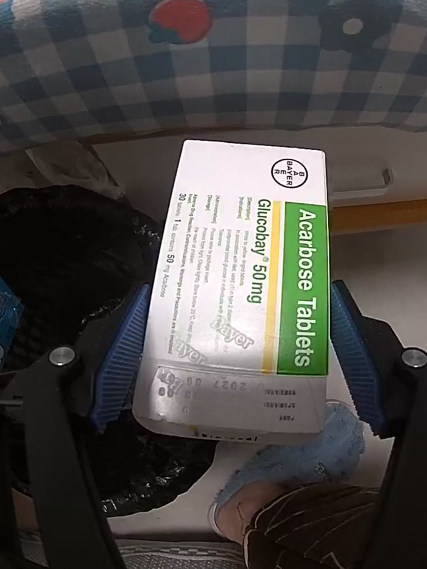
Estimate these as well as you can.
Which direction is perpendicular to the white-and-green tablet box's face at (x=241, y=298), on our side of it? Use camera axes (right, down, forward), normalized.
x=-0.08, y=-0.31, z=-0.95
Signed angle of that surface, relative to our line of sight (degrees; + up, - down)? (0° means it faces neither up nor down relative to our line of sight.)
16
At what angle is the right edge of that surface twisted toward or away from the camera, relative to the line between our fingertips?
0°
